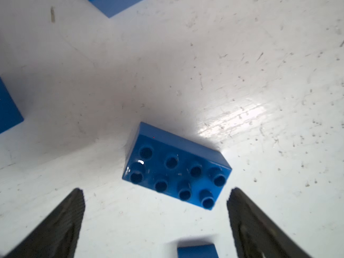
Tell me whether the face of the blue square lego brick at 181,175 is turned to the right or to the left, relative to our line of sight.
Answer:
Right
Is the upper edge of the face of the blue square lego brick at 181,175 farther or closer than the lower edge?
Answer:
Closer
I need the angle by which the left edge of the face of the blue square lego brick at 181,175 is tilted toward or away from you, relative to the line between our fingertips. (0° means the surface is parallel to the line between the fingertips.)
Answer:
Toward by 2 degrees
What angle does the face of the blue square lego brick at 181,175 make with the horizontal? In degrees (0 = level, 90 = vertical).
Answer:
1 degree
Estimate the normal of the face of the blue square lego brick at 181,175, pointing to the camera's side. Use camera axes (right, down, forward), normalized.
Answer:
x=0.12, y=0.38, z=-0.92
